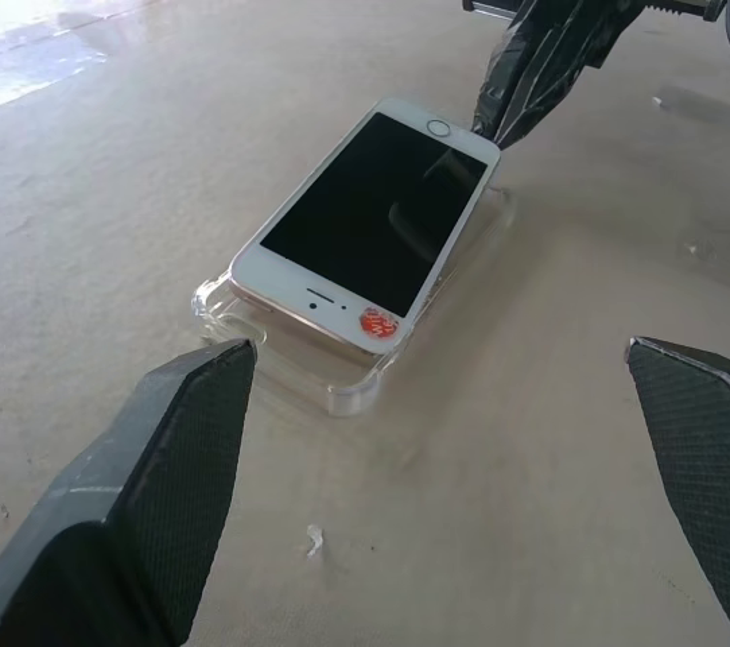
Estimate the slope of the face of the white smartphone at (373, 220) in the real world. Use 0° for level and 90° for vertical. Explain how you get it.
Normal (right, down, forward): [0.14, -0.52, -0.84]
Up: [0.11, -0.65, -0.76]
Result: 9 degrees.

